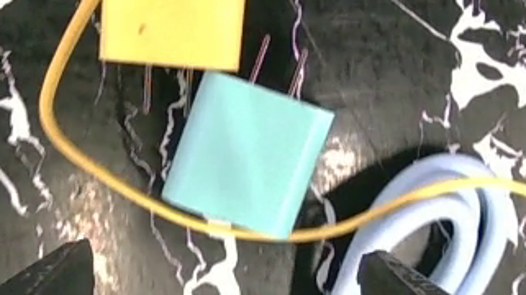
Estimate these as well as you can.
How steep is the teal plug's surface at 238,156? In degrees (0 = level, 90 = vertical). 9 degrees
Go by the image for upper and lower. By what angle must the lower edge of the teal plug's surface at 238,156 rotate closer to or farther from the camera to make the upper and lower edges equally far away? 0 degrees
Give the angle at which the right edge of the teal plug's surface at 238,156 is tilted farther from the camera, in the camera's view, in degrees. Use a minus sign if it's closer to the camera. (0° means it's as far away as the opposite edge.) 1
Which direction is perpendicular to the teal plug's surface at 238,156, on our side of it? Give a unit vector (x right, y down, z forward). [0.05, -0.02, -1.00]
